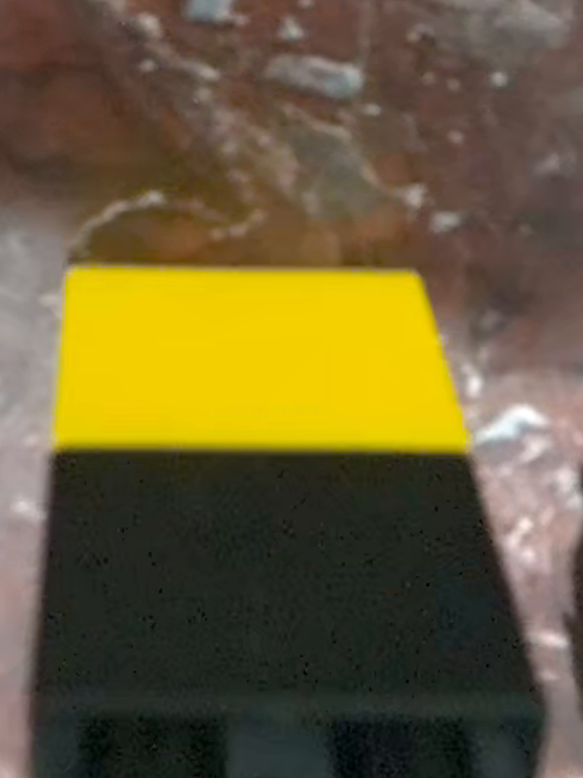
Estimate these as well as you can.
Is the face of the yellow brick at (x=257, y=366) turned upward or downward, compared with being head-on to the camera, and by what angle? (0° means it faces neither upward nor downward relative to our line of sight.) 44 degrees up
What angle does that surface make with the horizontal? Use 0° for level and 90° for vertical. 86 degrees
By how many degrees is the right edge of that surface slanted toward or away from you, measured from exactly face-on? 5 degrees away
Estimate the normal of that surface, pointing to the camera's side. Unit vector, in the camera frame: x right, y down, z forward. [0.08, -0.68, -0.72]
